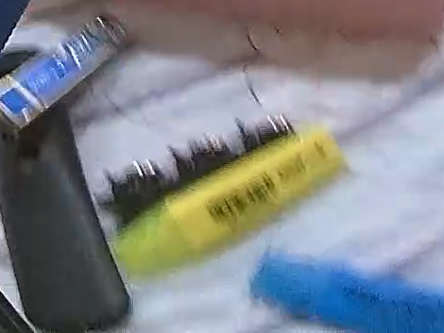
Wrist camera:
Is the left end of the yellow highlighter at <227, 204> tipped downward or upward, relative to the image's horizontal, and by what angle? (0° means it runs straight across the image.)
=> 27° down
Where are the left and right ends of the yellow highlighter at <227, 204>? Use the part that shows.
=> <114, 256> and <336, 141>
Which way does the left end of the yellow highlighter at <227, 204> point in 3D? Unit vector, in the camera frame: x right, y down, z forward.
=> x=-0.86, y=0.51, z=-0.01
